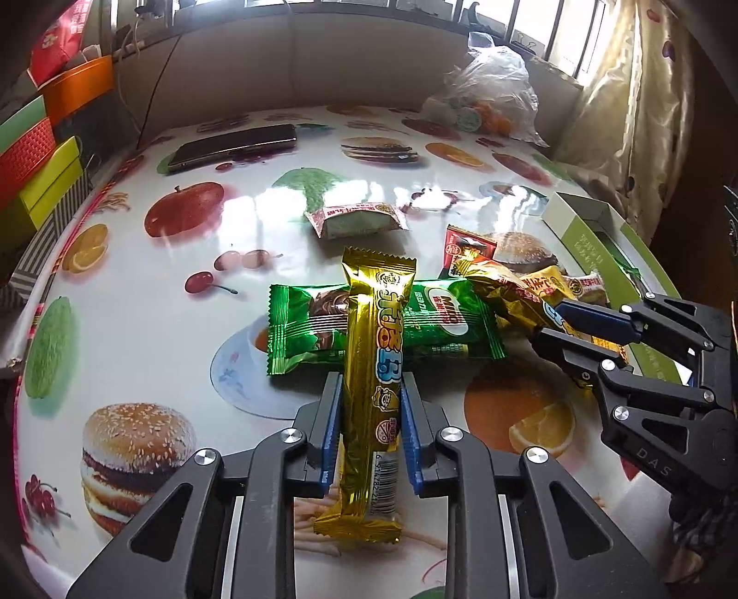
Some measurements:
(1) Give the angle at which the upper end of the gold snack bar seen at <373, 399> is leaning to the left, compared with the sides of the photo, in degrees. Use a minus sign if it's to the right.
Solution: -3
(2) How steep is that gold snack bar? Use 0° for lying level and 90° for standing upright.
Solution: 14 deg
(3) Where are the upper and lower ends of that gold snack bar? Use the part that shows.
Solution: <380, 248> and <363, 547>
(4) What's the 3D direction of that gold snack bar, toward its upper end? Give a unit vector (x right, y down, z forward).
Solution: [0.06, -0.92, 0.40]
